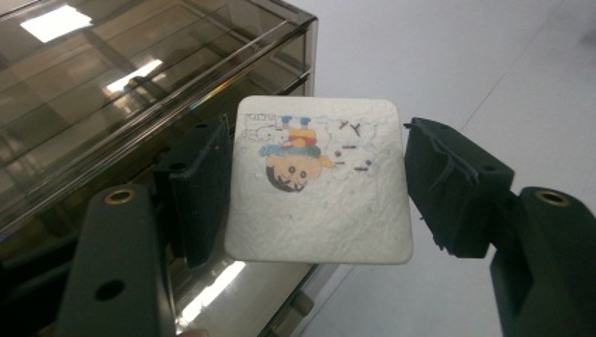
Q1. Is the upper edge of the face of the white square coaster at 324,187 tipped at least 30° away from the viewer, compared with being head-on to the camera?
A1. No

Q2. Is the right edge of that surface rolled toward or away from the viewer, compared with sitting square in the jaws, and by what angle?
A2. Away from the viewer by 1°

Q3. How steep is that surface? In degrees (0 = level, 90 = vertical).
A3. 15°

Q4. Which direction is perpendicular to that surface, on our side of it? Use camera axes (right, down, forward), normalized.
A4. [0.02, -0.29, -0.96]

